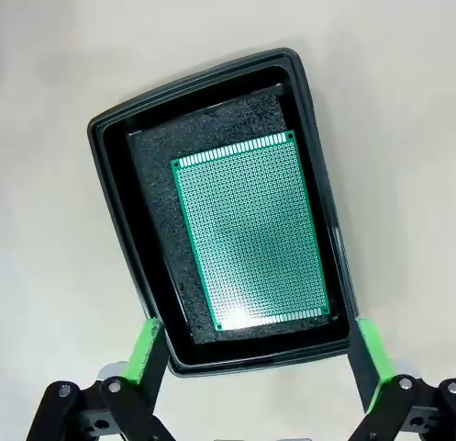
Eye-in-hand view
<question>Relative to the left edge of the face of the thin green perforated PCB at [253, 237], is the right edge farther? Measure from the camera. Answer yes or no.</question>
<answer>no</answer>
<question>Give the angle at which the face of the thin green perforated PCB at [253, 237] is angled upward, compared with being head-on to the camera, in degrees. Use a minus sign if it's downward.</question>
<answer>-15</answer>
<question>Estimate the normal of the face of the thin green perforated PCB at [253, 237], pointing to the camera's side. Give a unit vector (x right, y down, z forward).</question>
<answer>(-0.23, 0.20, -0.95)</answer>
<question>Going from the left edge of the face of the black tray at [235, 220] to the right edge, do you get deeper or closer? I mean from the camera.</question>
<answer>closer</answer>
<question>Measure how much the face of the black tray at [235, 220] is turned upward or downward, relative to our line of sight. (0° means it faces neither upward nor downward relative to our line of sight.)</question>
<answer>12 degrees downward</answer>
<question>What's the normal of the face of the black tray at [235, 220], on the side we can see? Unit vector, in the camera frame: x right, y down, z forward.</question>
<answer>(-0.24, 0.20, -0.95)</answer>
